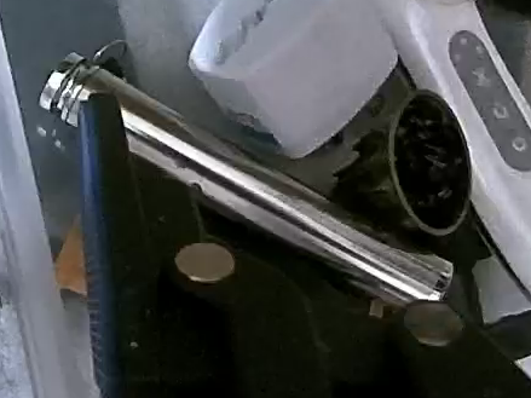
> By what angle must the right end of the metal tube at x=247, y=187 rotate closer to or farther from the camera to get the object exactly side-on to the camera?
turn it 4 degrees closer to the camera
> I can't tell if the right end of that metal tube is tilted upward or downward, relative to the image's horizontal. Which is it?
downward
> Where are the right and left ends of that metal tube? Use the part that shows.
x=436, y=304 and x=59, y=62
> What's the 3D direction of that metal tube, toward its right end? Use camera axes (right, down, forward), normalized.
(0.83, 0.55, 0.09)
